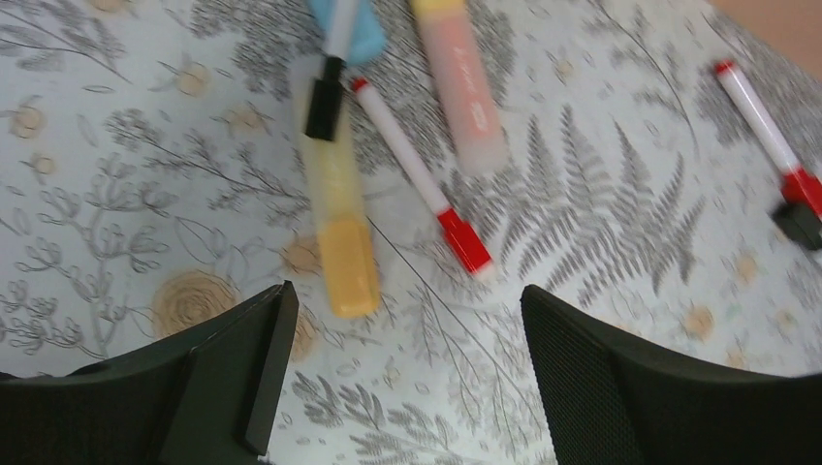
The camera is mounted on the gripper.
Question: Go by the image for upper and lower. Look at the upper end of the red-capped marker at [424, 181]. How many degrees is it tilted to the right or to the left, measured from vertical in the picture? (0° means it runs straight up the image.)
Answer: 34 degrees left

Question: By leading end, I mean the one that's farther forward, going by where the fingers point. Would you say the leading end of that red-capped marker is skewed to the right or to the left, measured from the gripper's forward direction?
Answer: left

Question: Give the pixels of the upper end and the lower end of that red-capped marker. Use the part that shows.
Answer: [355, 79] and [489, 280]

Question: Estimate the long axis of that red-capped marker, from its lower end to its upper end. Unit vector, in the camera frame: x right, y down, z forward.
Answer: (-0.56, -0.83, -0.03)

